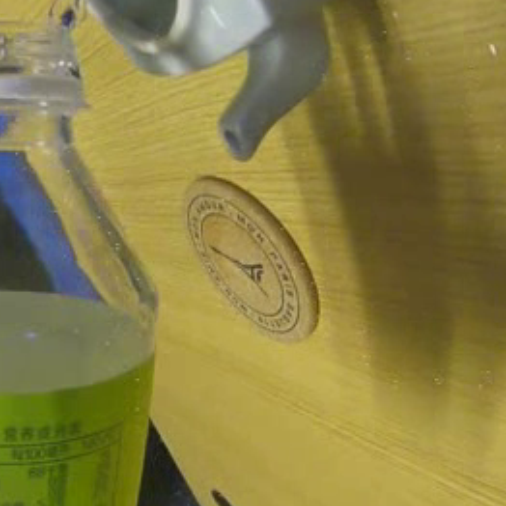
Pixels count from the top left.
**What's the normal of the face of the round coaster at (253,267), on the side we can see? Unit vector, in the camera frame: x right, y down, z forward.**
(-0.71, 0.55, -0.44)

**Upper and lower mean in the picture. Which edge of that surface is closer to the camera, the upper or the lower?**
upper

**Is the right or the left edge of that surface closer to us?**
right

